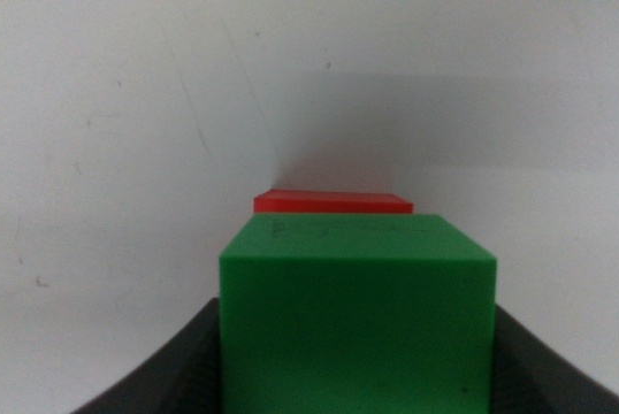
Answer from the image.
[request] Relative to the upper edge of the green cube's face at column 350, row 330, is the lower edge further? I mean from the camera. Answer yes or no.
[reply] Yes.
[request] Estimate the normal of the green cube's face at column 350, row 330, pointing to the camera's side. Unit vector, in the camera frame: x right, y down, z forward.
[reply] x=0.00, y=0.09, z=-1.00
